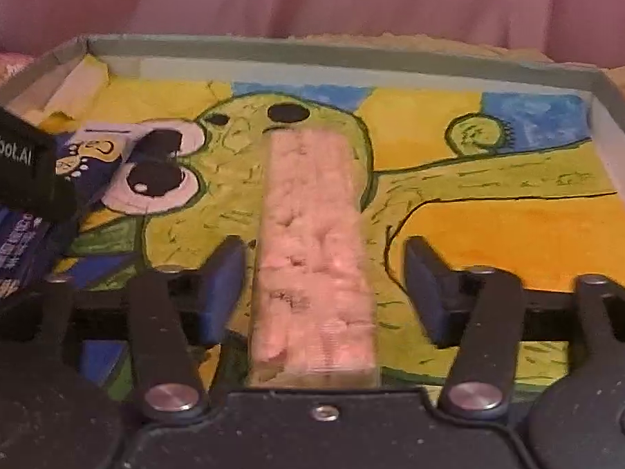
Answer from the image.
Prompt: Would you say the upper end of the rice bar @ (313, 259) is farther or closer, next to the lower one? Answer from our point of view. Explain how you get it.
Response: Ends: upper (306, 128); lower (322, 390)
Axis, lower to upper (right, down, forward): [-0.04, -0.65, 0.76]
Result: Farther

